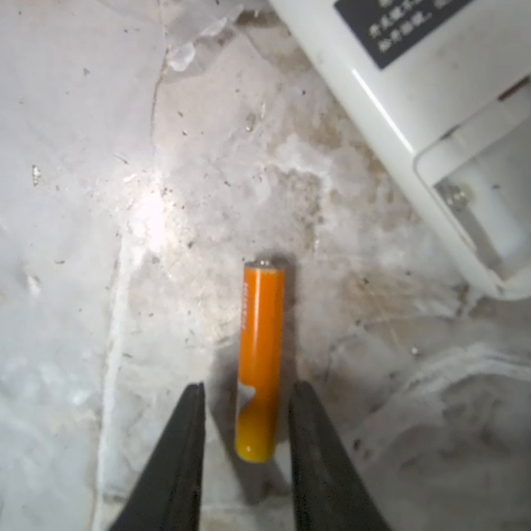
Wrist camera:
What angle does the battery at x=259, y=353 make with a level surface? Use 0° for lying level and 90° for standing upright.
0°
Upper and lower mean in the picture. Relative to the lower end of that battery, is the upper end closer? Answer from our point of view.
Yes
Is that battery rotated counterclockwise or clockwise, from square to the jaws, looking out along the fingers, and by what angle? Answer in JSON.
{"direction": "CW", "degrees": 5}
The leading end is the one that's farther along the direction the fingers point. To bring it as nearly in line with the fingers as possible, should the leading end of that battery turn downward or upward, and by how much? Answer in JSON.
{"turn": "down", "degrees": 62}
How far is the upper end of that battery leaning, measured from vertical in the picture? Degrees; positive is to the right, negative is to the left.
4
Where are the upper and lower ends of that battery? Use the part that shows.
x=265, y=260 and x=252, y=462
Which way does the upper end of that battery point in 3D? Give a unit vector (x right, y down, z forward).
x=0.07, y=-0.98, z=-0.17
